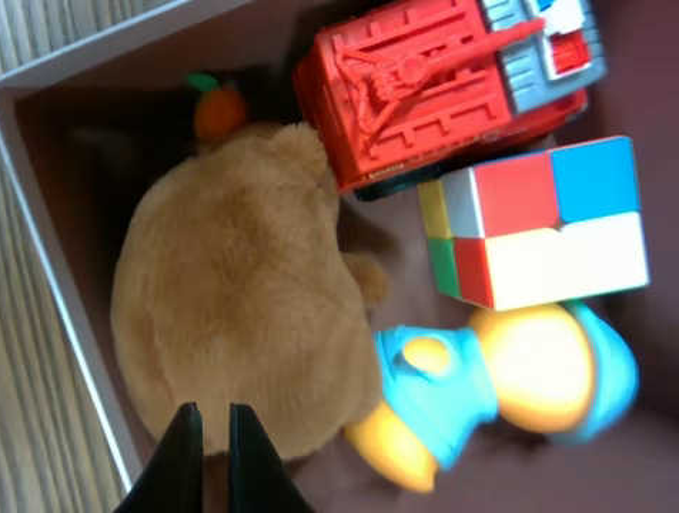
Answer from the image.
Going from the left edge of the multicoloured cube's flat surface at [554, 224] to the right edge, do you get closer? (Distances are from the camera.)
No.
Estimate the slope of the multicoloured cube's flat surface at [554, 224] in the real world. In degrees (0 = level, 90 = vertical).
1°.
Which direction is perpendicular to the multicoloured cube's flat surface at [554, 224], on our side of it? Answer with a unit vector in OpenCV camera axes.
(0.19, 0.10, -0.98)
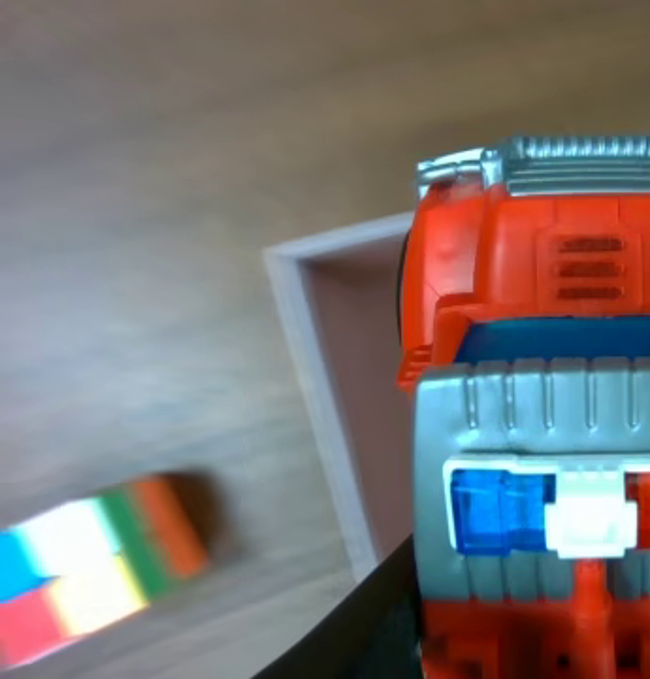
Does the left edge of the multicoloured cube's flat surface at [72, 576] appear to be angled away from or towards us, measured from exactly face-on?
Away.
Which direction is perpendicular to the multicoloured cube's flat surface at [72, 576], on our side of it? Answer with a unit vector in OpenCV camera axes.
(-0.28, -0.05, -0.96)
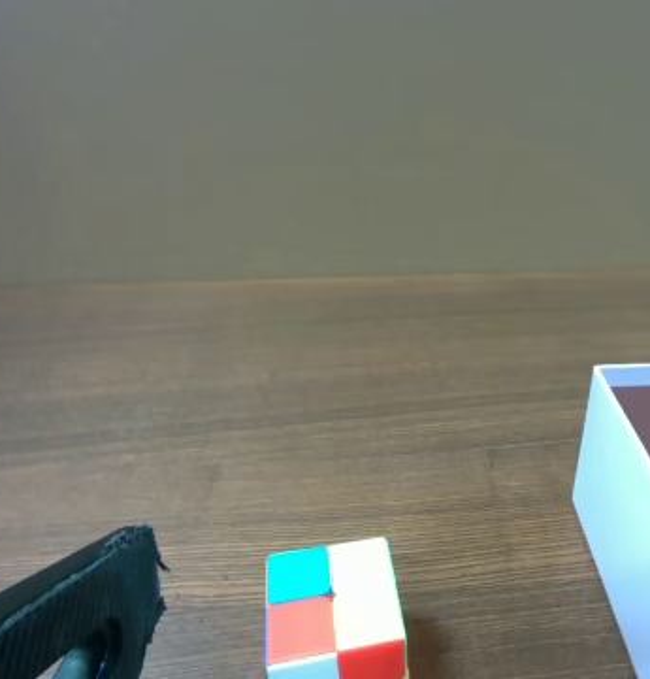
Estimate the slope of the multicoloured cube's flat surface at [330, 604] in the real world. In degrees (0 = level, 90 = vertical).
0°.
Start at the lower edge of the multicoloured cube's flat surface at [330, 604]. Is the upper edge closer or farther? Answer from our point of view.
Farther.
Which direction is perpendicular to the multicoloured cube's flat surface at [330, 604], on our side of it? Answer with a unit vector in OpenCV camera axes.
(-0.07, -0.87, -0.48)
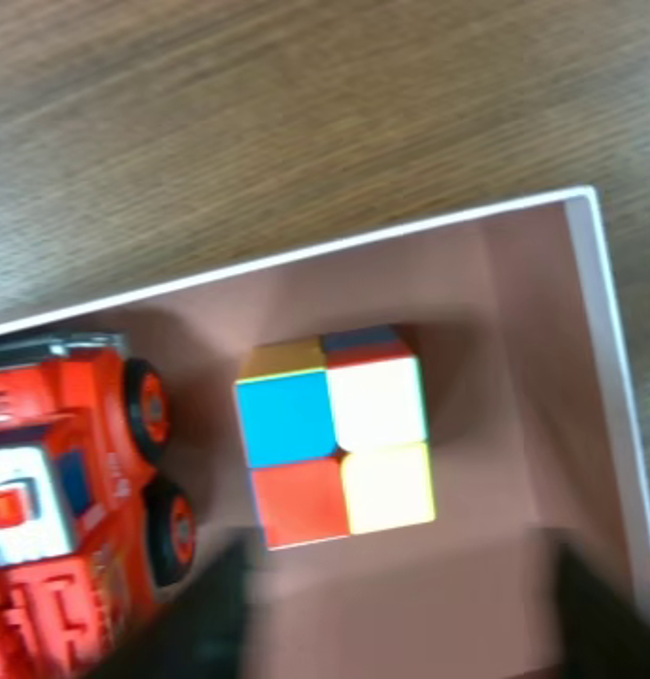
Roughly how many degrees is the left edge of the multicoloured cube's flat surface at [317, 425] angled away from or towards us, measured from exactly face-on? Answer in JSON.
{"direction": "none", "degrees": 0}
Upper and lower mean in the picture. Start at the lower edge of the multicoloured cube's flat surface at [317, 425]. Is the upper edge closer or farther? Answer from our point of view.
Closer.
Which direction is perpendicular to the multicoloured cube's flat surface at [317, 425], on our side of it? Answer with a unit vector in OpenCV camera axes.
(0.00, 0.16, -0.99)
